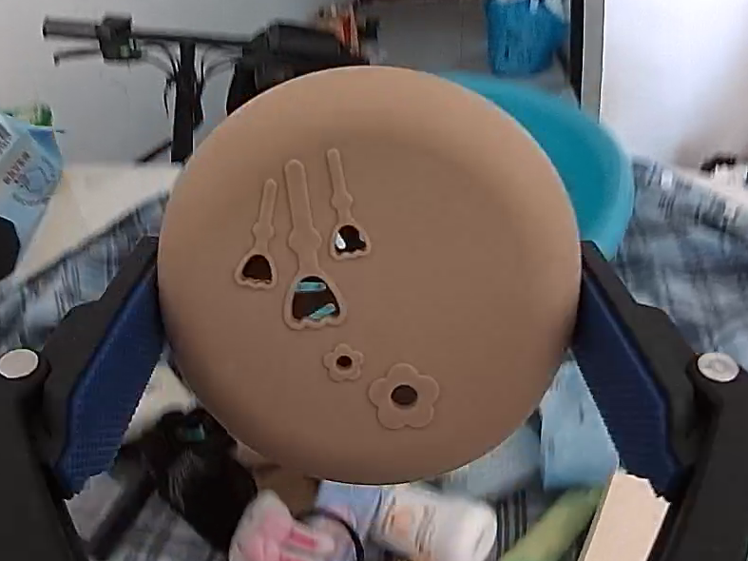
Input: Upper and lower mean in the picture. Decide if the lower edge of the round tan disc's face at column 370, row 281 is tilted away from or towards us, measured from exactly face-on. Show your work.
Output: Normal (right, down, forward): [-0.06, 0.22, -0.97]
Result: away
